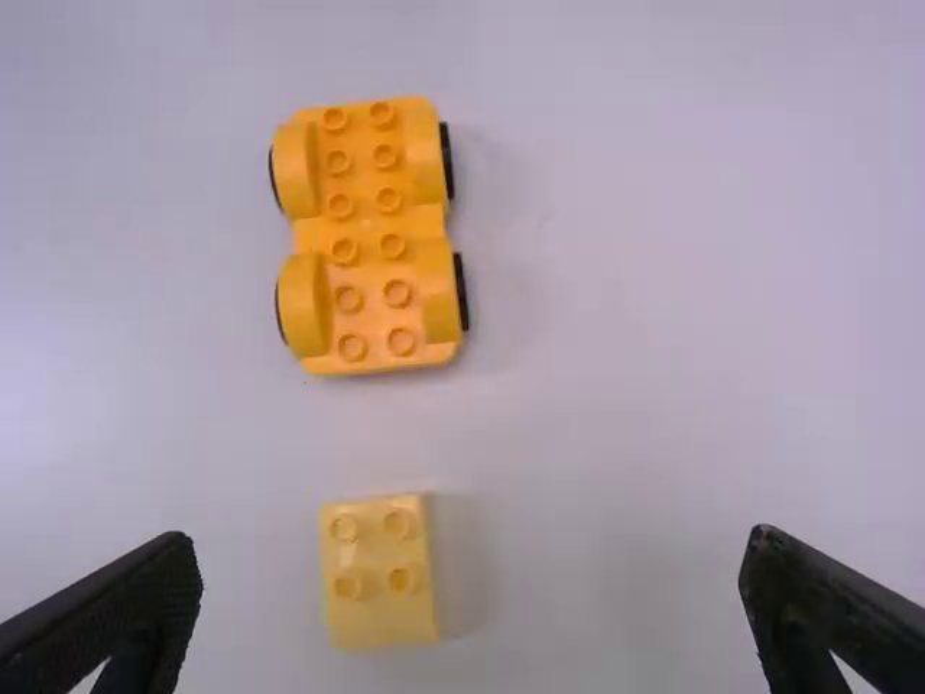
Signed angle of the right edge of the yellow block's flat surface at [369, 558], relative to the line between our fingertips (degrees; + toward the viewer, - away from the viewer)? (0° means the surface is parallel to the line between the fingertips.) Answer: -3
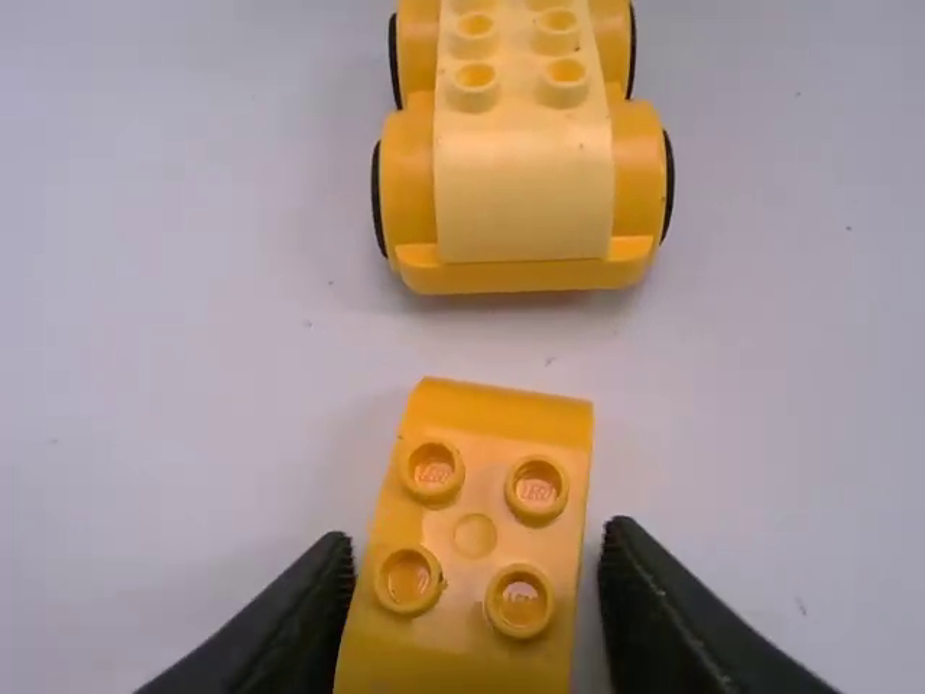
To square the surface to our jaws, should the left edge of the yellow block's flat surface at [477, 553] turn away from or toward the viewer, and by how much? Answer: turn it toward the viewer by 3 deg
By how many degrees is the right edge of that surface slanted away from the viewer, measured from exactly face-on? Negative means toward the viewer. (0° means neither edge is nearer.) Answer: -3
